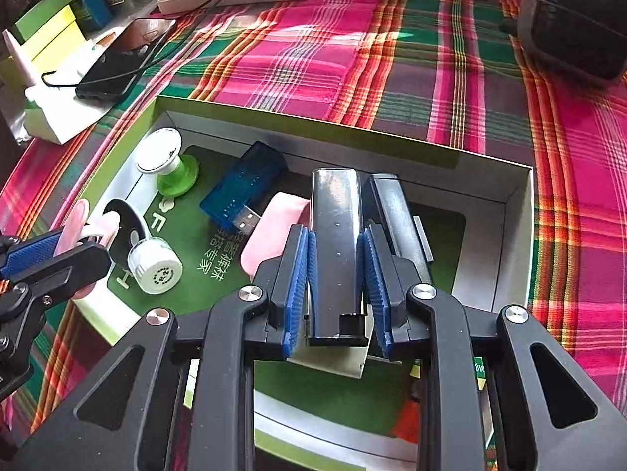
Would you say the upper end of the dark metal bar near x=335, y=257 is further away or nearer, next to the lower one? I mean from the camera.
Further away.

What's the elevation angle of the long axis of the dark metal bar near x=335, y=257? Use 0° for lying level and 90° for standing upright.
4°.

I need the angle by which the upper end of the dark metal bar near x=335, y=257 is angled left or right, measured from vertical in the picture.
Right by 3°.

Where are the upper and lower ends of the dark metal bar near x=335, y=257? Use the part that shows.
x=339, y=168 and x=331, y=346

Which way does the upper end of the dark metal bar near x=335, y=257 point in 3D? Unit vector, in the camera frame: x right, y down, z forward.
[0.08, -0.90, 0.44]

